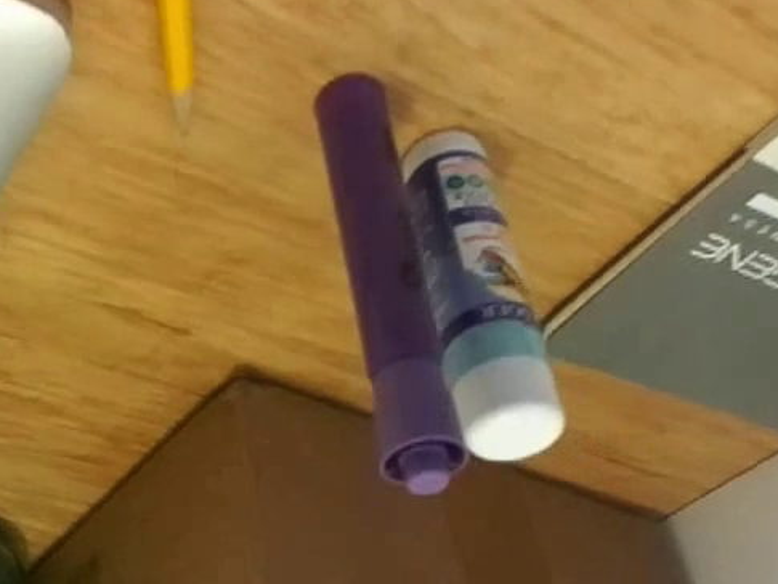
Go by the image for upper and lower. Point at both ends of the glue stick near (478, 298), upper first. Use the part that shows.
(431, 135) and (523, 458)
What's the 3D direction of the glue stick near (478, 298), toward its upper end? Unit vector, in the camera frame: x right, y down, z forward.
[-0.20, -0.77, 0.61]
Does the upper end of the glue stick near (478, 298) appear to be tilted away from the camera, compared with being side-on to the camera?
yes
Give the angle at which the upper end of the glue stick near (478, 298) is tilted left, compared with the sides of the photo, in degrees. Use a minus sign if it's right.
16
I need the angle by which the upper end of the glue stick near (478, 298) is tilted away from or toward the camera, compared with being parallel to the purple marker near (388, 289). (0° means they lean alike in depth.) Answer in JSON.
{"direction": "toward", "degrees": 3}
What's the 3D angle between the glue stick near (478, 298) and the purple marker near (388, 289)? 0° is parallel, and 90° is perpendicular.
3°
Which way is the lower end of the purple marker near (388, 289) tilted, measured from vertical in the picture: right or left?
right
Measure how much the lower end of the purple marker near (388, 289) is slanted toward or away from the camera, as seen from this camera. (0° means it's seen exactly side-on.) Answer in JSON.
{"direction": "toward", "degrees": 41}
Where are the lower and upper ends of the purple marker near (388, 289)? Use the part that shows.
(431, 494) and (343, 76)
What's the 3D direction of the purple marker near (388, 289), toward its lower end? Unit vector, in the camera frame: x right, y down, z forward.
[0.17, 0.75, -0.64]
